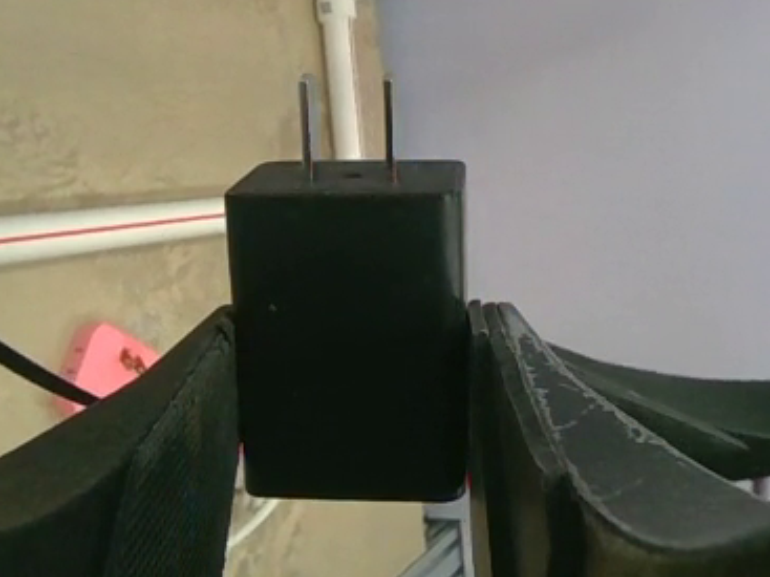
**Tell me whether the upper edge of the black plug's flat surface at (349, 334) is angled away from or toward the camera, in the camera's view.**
Toward the camera

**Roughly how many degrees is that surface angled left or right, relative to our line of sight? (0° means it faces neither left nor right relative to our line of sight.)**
4° left

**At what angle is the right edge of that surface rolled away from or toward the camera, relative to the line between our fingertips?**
1° toward the camera

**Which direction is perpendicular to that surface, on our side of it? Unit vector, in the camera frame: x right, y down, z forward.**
(-0.04, 0.34, -0.94)

